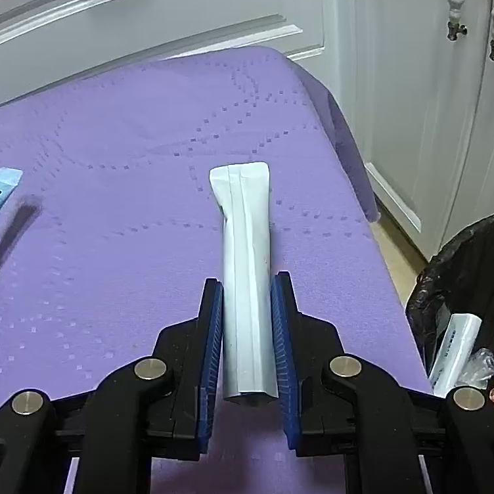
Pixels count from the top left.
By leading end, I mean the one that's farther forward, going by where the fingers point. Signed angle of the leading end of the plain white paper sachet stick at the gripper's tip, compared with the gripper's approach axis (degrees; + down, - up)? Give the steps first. Ends: upper (242, 163); lower (251, 403)
Axis, lower to upper (right, down, forward): [-0.03, -0.75, 0.66]
Fingers: [0.00, -0.39, 0.92]
Result: -26
